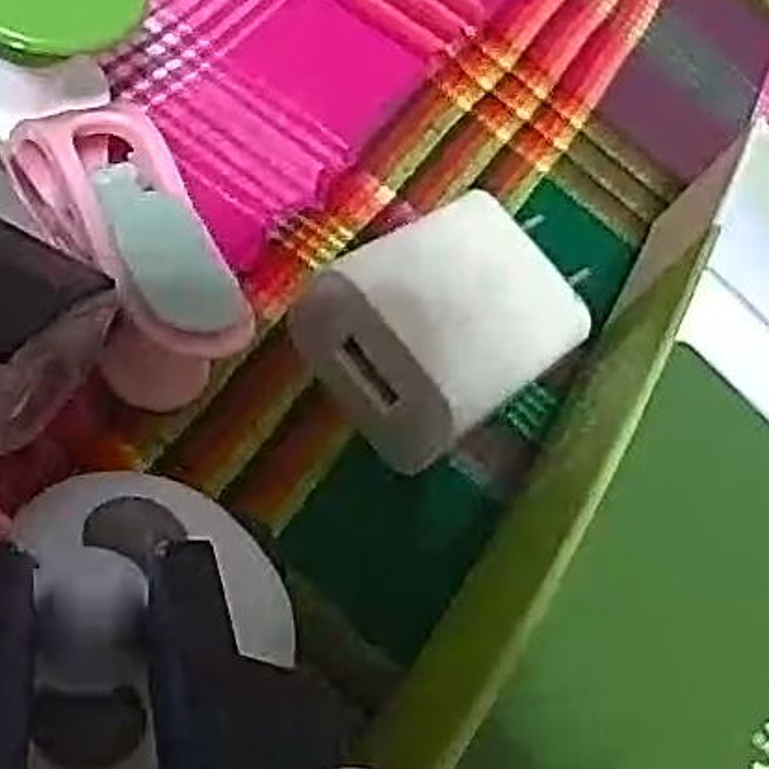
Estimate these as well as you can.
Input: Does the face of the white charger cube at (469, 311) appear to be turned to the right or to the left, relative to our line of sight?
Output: right
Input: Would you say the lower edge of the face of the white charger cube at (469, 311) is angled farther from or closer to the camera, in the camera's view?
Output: closer
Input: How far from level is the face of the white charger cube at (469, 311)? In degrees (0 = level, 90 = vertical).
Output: 0 deg
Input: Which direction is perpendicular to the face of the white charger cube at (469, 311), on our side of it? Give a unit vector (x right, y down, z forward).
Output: x=0.44, y=-0.48, z=-0.76
